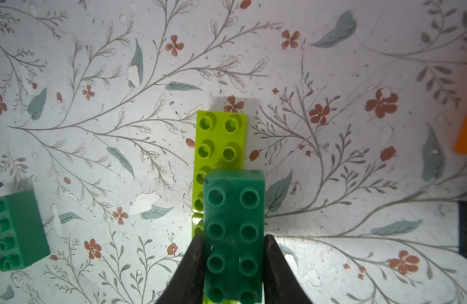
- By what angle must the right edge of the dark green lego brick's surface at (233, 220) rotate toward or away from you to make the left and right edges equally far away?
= turn it away from me by 1 deg
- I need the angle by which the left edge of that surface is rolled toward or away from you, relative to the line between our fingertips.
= away by 1 deg
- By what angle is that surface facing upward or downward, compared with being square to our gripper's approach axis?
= up by 31 deg
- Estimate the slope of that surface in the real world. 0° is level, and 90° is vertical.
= 14 deg
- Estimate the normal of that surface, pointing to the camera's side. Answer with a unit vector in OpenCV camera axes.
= x=-0.02, y=-0.06, z=-1.00
